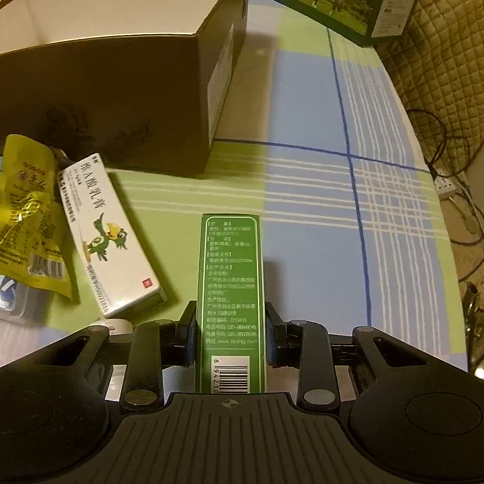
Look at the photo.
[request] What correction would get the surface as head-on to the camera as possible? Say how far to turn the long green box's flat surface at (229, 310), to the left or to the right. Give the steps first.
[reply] Normal (right, down, forward): (0.04, -0.45, -0.89)
Result: 0 degrees
